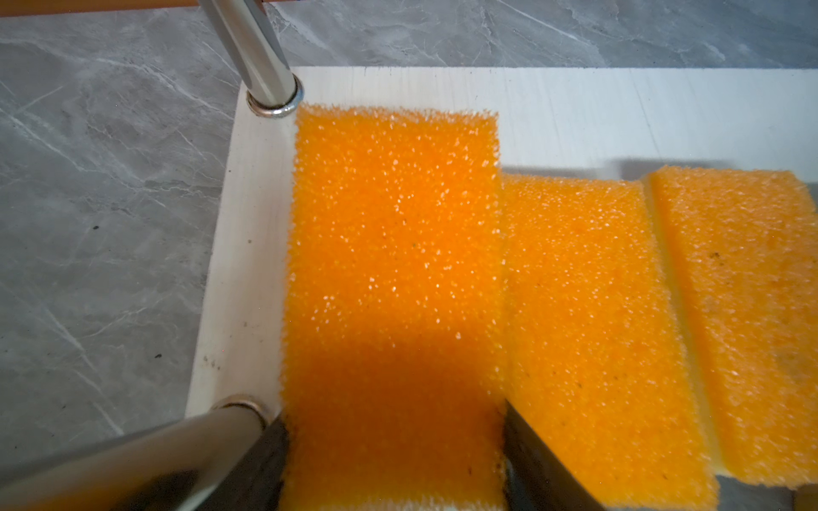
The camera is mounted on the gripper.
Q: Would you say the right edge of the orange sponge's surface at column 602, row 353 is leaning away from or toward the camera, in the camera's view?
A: Away.
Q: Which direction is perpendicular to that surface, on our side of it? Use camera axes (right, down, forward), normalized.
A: [0.07, -0.29, -0.96]
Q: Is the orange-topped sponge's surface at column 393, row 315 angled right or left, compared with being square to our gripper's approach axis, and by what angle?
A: 5 degrees right.
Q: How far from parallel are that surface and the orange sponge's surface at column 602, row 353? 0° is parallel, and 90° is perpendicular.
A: 6 degrees.
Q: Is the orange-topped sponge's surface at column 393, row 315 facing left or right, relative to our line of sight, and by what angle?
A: 3 degrees right.
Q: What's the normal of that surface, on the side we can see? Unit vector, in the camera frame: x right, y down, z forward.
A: [0.11, -0.20, -0.97]
